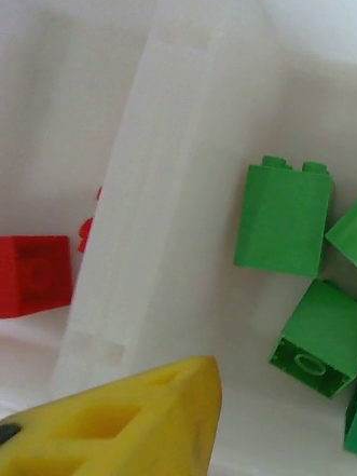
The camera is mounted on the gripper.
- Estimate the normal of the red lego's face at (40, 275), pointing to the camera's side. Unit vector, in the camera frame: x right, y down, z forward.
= (0.90, -0.07, -0.44)
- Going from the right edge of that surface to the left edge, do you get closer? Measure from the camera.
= yes
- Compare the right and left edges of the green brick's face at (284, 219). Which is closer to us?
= right
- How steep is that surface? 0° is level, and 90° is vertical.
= 2 deg
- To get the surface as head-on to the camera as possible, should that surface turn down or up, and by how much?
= turn it down by 4 deg
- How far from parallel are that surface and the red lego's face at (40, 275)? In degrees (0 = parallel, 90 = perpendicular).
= 86 deg
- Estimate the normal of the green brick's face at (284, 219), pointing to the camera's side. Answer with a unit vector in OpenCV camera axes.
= (-0.38, -0.03, -0.93)
